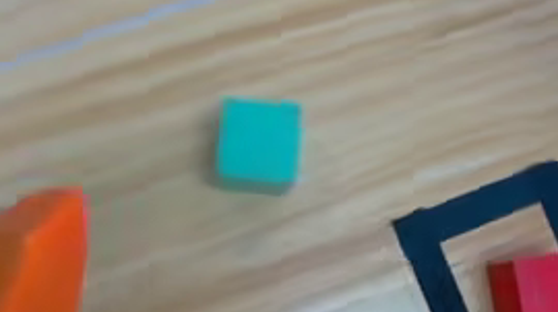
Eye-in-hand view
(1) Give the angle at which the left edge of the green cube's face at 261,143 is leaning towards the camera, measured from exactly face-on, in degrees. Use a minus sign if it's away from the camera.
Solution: 3
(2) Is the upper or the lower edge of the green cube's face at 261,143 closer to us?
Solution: lower
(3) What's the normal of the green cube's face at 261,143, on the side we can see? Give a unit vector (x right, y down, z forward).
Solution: (0.08, -0.23, -0.97)
